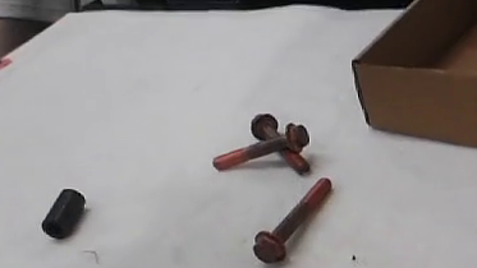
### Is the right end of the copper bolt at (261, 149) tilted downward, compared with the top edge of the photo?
no

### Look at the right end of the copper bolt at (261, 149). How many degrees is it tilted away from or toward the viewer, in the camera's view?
toward the viewer by 30 degrees

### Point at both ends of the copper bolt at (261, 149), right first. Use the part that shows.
(308, 133) and (213, 165)

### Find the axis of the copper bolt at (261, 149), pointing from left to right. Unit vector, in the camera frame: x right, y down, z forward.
[0.80, -0.30, -0.51]

